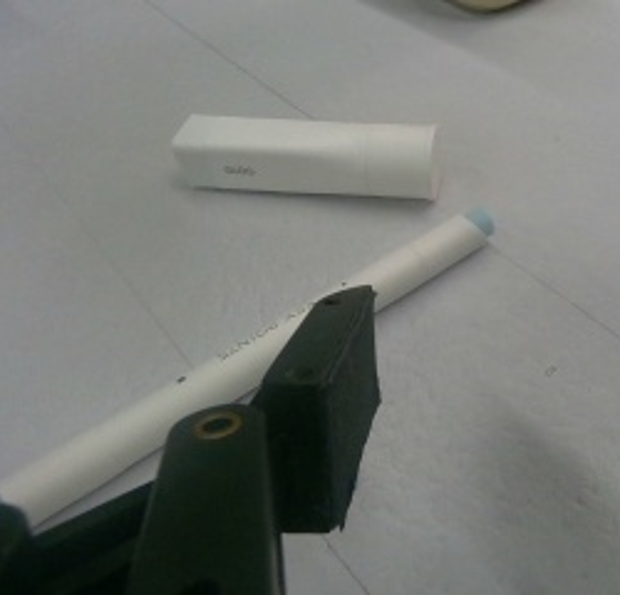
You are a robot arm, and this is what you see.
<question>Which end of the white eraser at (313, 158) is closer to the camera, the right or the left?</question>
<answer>the right end</answer>
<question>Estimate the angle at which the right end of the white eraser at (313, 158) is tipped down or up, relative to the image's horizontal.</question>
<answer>down by 3 degrees</answer>
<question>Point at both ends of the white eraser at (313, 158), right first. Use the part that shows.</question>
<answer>(438, 165) and (172, 150)</answer>
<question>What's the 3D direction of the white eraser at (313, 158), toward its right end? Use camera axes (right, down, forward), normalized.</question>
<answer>(0.94, 0.08, -0.34)</answer>
